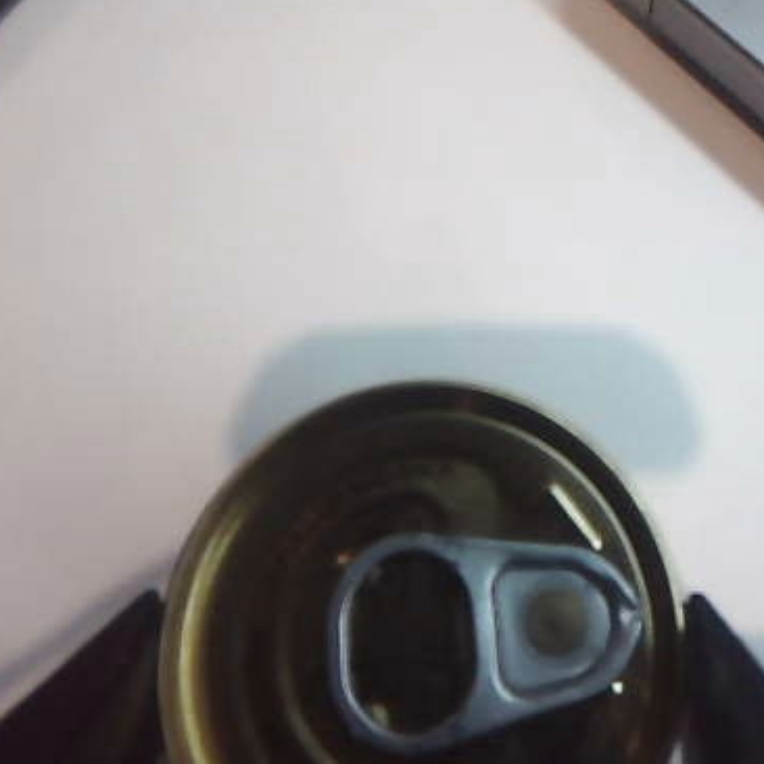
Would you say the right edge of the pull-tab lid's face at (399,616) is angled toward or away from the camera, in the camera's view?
toward
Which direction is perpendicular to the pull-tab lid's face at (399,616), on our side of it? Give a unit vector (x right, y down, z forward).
[-0.17, -0.20, -0.96]
